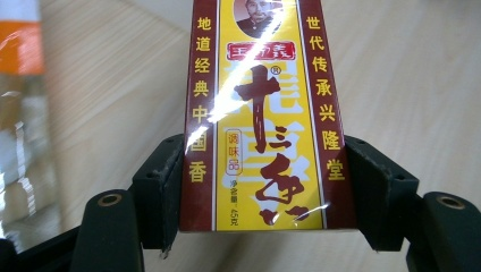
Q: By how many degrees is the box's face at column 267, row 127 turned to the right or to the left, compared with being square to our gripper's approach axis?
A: right by 1°
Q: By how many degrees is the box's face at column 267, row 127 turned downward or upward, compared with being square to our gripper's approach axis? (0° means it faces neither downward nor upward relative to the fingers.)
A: up by 37°
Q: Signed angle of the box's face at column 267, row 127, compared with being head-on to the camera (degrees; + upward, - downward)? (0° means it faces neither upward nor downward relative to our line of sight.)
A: 22
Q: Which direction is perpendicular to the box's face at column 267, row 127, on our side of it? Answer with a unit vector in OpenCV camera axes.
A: (0.01, -0.34, -0.94)
